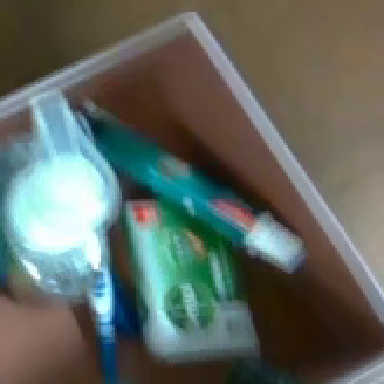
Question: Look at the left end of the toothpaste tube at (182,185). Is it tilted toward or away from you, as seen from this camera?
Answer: Away

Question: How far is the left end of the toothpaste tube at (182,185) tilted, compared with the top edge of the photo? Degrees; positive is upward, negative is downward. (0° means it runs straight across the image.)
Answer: 34

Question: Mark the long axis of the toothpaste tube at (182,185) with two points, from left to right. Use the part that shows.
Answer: (77,115) and (299,264)

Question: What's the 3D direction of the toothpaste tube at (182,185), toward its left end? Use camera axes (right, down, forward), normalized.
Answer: [-0.78, -0.56, 0.27]

